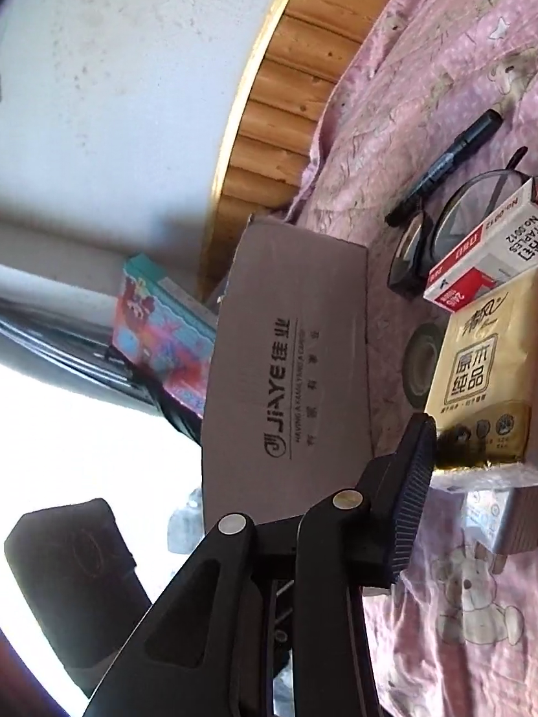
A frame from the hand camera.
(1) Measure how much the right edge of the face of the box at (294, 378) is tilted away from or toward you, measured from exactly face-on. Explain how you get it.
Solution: Normal (right, down, forward): [0.16, -0.41, -0.90]
Result: 13 degrees away from me
